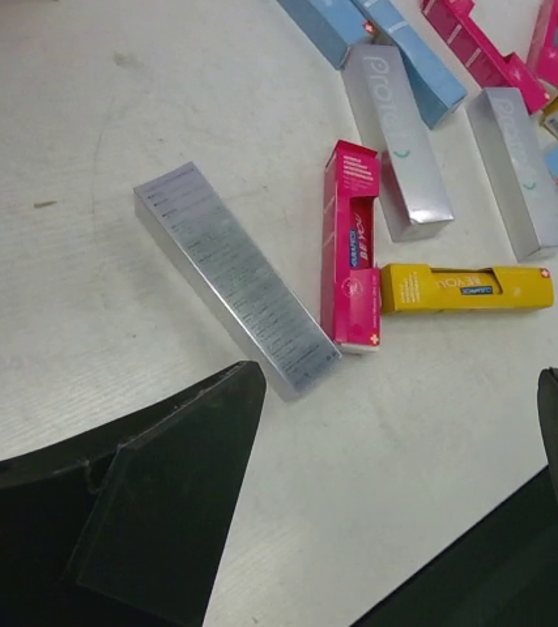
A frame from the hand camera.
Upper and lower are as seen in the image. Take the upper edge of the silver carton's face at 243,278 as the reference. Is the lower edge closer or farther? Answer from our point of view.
closer
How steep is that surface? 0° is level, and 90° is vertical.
1 degree
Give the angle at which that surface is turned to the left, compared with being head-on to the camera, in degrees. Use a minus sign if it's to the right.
-9
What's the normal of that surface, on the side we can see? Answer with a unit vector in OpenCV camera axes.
[0.20, -0.25, -0.95]
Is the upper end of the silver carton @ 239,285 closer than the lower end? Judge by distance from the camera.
no
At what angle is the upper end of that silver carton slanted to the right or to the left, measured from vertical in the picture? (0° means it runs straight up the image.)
left by 38 degrees
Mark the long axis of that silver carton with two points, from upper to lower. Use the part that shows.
154,176 and 315,383
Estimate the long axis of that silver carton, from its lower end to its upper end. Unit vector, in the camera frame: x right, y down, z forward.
[-0.60, -0.79, 0.09]
